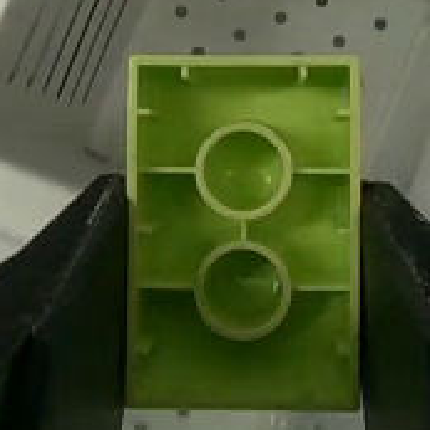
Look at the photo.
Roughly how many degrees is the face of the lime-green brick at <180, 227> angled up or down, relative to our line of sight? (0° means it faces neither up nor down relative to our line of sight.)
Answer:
0°.
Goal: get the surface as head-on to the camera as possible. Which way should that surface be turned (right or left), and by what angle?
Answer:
Turn it 4° right.
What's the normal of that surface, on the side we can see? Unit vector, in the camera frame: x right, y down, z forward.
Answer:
[-0.04, -0.02, -1.00]
